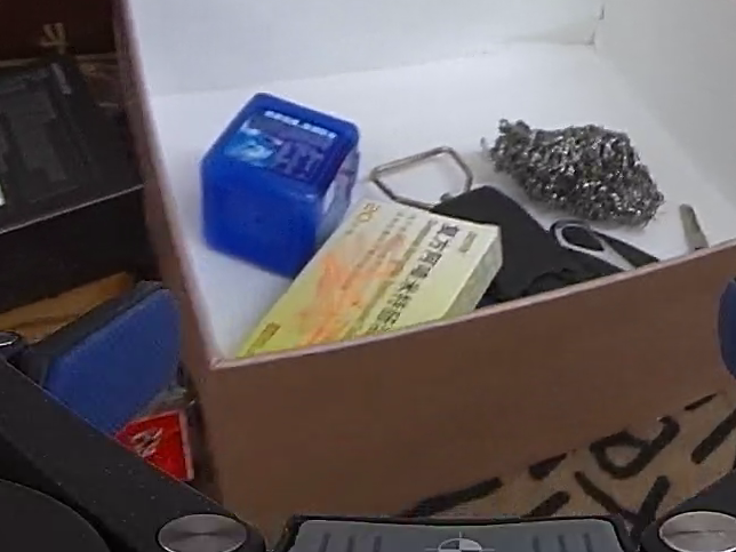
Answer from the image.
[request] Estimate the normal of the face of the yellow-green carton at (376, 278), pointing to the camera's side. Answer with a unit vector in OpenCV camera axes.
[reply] x=-0.21, y=-0.67, z=-0.71
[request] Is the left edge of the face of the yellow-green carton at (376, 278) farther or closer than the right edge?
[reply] Farther.
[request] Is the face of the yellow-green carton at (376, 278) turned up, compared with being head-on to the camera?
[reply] Yes.
